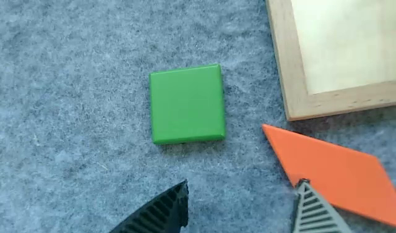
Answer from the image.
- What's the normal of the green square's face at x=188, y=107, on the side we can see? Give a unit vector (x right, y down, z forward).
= [-0.16, -0.20, -0.97]
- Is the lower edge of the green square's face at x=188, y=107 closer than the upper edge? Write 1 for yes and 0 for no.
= 1
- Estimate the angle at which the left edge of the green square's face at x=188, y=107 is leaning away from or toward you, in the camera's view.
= 11 deg away
